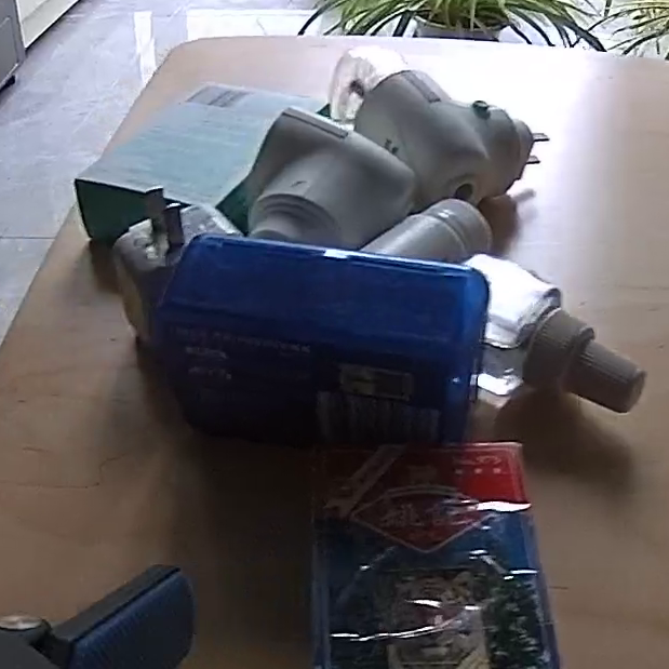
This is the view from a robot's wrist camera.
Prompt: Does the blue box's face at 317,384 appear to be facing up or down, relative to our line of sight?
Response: down

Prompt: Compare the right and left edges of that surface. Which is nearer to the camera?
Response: right

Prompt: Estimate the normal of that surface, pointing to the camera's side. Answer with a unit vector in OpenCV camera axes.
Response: x=-0.26, y=0.68, z=-0.69

